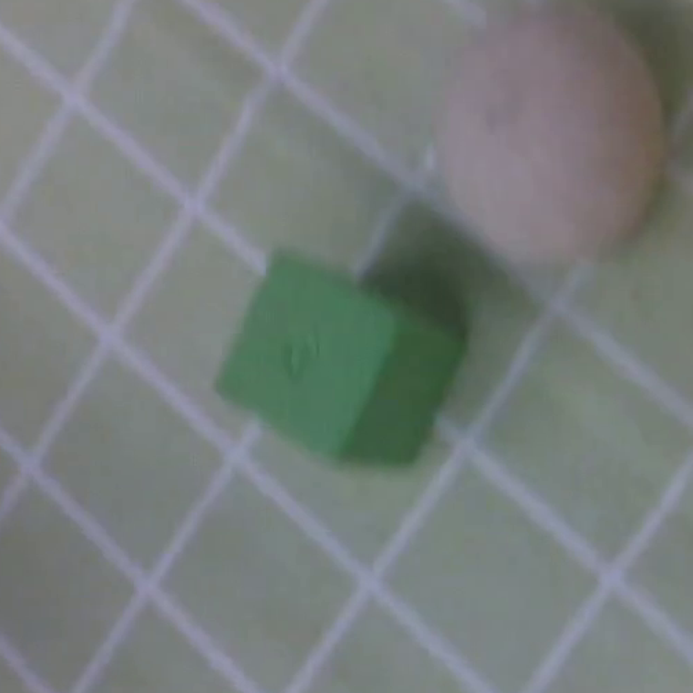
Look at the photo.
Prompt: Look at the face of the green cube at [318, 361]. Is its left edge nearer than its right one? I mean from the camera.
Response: No

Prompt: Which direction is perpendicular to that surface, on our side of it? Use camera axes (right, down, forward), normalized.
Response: (-0.49, -0.12, -0.86)

